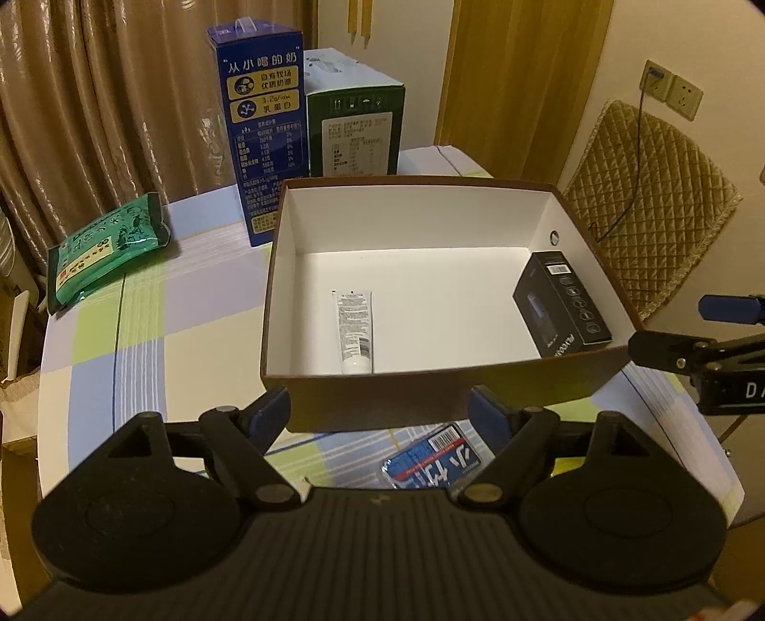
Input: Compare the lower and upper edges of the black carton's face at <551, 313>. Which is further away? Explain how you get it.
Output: Normal (right, down, forward): [-0.98, 0.13, -0.16]
Result: the lower edge
